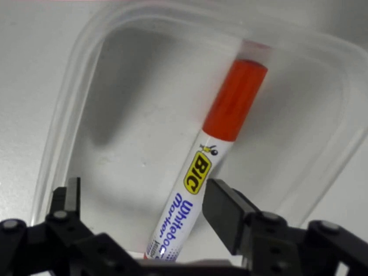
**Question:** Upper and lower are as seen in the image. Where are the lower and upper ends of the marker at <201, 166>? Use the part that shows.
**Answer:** <154, 263> and <252, 60>

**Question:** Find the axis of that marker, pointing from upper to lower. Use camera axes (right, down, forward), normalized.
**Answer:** x=-0.38, y=0.90, z=0.22

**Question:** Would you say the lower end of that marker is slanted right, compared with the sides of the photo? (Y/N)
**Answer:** N

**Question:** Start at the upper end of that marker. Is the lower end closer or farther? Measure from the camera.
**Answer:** Farther.

